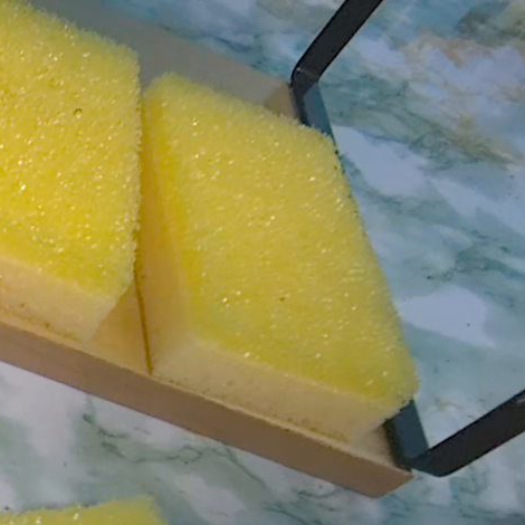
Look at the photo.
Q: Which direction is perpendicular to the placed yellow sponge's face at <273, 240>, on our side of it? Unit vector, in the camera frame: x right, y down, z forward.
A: (0.62, -0.67, -0.40)
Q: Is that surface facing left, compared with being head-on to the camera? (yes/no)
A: no
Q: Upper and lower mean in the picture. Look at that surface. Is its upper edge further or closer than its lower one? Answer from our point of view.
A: further
